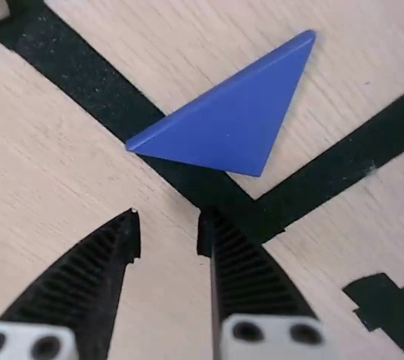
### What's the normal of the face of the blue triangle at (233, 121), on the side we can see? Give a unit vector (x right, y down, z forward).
(0.02, 0.56, -0.83)

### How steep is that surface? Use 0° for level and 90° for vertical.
3°.

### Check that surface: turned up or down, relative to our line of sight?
Down.

